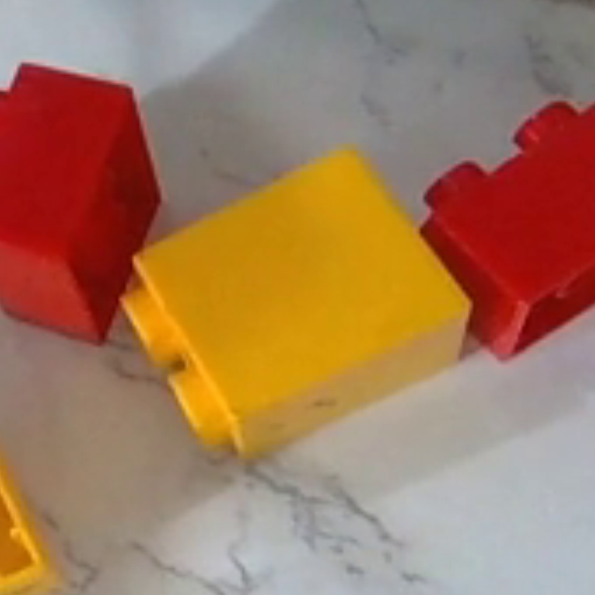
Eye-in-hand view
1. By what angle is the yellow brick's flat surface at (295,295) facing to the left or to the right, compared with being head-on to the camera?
Left by 1°
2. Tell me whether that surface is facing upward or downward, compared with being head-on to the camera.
Up
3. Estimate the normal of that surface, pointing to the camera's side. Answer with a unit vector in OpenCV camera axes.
(-0.02, -0.30, -0.95)
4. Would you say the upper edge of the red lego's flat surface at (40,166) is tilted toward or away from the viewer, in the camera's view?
Away
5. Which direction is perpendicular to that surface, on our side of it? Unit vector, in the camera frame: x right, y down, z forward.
(-0.04, -0.31, -0.95)
